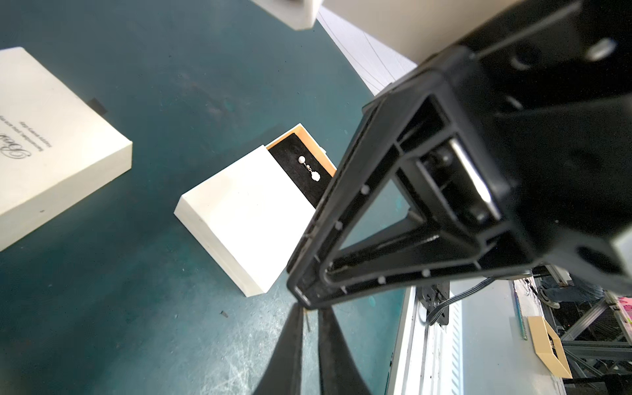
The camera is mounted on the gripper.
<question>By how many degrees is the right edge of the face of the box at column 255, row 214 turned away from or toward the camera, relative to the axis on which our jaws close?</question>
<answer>Away by 36°</answer>
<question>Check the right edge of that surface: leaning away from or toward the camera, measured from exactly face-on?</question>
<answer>Away</answer>
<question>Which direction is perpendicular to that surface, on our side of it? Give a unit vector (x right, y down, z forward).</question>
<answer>x=0.59, y=-0.39, z=-0.71</answer>
